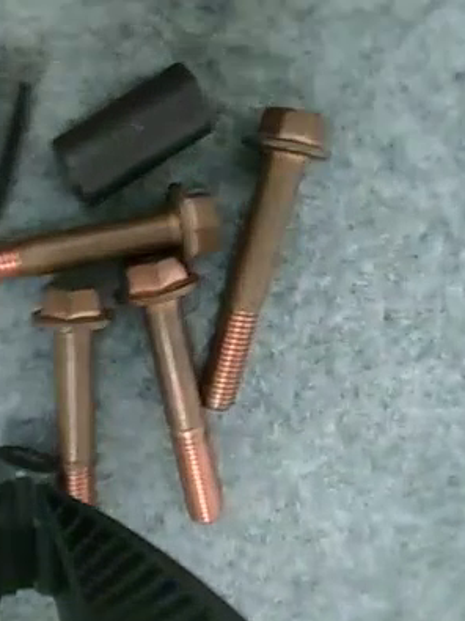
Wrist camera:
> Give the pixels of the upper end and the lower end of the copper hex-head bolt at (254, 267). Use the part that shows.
(300, 110) and (212, 409)
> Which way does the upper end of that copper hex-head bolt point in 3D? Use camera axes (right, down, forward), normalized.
(0.26, -0.95, -0.16)
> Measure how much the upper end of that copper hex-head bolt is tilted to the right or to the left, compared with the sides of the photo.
right by 16 deg
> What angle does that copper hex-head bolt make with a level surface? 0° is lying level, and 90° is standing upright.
5 deg
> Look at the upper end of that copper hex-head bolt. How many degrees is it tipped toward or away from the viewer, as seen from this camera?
toward by 6 deg
